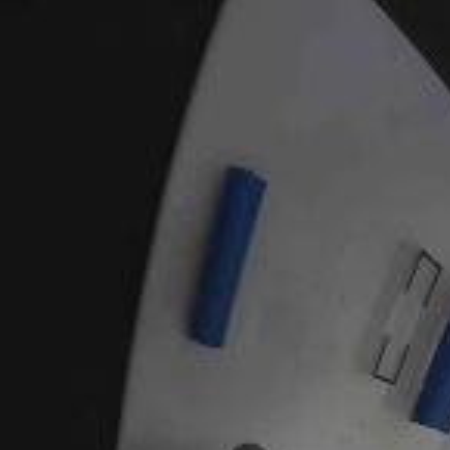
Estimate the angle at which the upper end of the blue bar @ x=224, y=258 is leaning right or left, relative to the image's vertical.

14 degrees right

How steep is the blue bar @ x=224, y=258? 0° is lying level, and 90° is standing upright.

1 degree

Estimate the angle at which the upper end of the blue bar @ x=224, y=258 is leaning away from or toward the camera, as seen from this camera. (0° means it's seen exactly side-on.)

3 degrees toward

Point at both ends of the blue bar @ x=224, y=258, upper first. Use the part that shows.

x=248, y=171 and x=204, y=345

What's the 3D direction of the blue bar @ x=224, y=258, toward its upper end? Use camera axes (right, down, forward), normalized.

[0.29, -0.96, 0.01]

